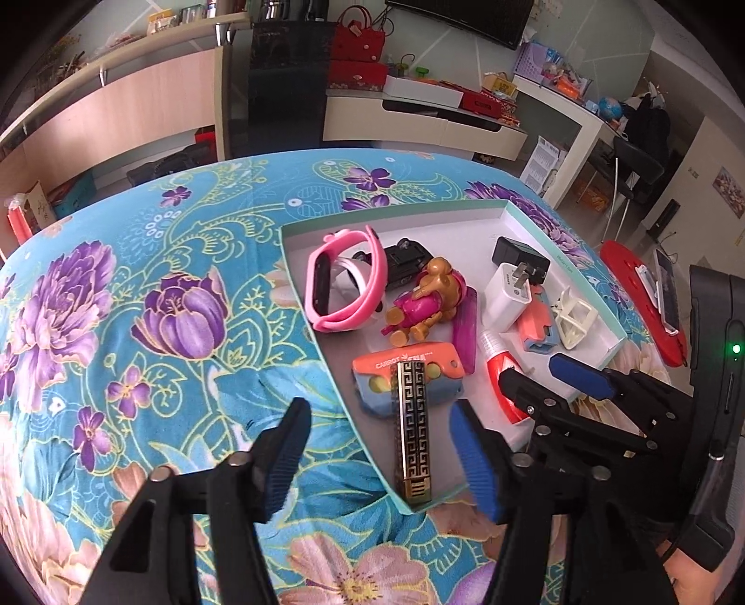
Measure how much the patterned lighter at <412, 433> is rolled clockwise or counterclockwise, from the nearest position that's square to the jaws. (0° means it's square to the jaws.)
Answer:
1° CCW.
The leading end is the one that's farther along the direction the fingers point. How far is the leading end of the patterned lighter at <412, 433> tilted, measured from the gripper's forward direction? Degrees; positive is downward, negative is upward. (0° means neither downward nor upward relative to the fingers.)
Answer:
-62
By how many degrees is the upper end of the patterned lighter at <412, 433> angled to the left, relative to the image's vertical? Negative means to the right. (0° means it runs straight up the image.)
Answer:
0
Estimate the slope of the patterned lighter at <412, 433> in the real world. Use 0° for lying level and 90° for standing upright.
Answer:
20°.
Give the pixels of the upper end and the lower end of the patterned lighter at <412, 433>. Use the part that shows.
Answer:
<411, 359> and <412, 507>
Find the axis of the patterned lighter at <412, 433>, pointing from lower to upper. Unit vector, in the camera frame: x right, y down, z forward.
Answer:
[-0.01, -0.95, 0.30]
